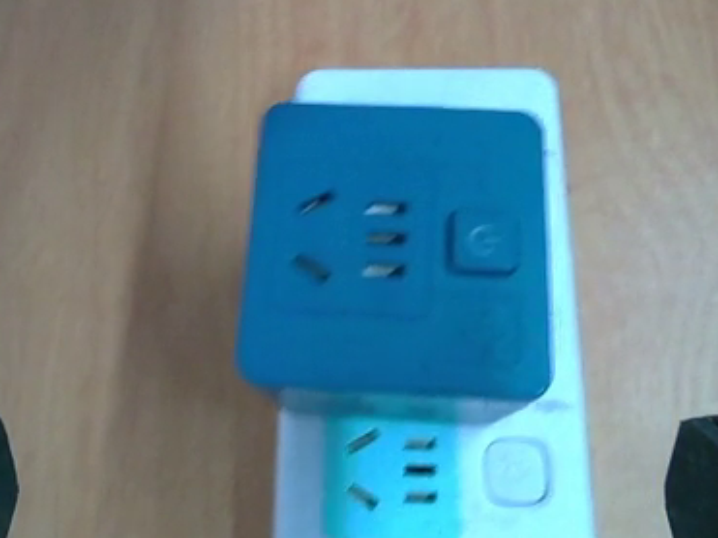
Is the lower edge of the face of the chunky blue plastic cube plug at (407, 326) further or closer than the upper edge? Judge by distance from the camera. Closer
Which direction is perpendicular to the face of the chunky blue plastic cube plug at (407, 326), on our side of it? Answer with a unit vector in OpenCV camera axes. (-0.01, -0.25, -0.97)
